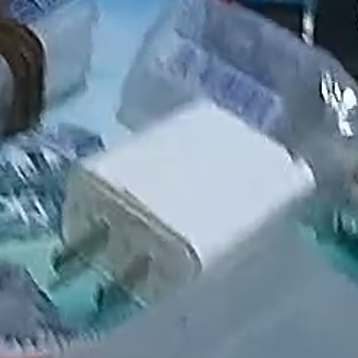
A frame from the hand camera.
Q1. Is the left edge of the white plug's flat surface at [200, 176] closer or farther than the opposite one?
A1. Closer

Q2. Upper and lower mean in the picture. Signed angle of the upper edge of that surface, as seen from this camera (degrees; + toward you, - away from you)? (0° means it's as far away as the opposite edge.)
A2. -50

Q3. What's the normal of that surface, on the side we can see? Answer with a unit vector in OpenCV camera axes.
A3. (0.21, -0.75, -0.63)

